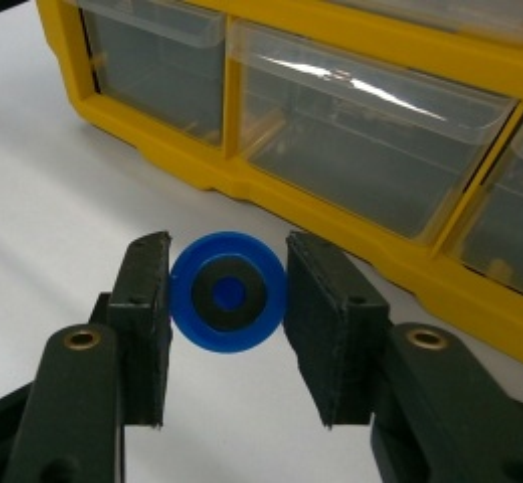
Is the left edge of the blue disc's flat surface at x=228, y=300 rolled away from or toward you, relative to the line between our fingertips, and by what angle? 3 degrees toward.
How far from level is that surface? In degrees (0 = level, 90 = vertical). 47 degrees.
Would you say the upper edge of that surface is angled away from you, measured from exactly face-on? No.
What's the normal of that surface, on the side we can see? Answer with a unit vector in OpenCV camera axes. [0.21, 0.10, -0.97]
